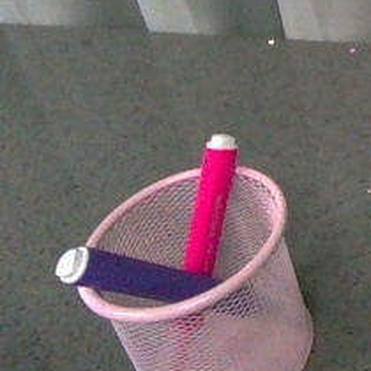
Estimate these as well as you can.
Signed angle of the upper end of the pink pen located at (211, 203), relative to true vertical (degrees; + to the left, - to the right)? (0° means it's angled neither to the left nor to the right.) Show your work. Ends: upper (224, 134); lower (197, 276)
Axis, lower to upper (right, down, forward): [0.12, -0.97, -0.22]
Up: [-0.29, -0.73, -0.61]
Result: -30
